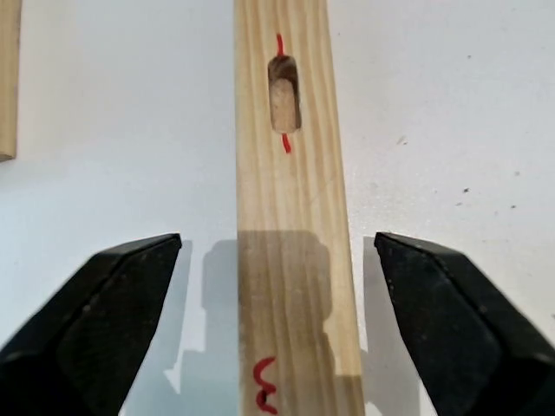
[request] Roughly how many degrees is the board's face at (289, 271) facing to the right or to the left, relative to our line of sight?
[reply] To the right by 3 deg.
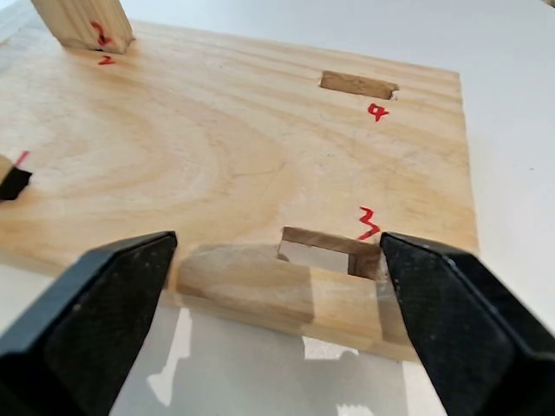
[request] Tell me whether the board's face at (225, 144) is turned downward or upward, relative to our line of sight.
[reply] Upward.
